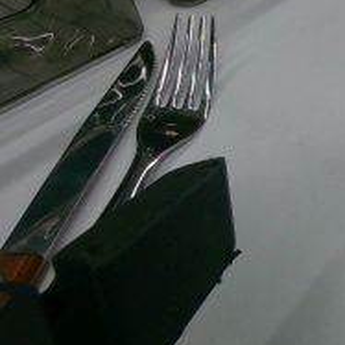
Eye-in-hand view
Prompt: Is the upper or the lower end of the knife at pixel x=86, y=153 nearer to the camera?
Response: lower

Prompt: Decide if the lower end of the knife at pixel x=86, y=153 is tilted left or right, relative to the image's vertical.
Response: left

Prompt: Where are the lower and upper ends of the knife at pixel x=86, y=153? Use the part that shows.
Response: x=2, y=281 and x=154, y=46

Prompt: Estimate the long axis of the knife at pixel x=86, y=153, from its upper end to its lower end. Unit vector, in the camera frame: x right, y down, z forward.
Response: (-0.29, 0.79, -0.55)

